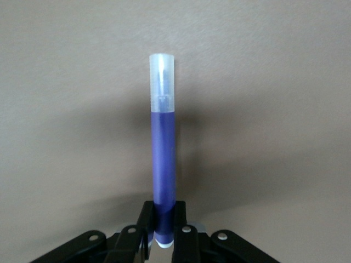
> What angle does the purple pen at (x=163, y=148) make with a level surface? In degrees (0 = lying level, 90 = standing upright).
5°
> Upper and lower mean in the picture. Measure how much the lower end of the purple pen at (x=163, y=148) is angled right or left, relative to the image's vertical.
1° right
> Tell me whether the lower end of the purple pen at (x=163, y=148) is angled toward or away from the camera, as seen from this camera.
away
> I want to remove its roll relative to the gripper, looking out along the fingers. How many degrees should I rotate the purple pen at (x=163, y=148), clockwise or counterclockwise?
0°
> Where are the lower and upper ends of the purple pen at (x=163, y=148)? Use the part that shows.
(x=165, y=247) and (x=161, y=53)
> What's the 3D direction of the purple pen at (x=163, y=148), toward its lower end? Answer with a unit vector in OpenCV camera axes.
[0.01, 0.99, 0.13]
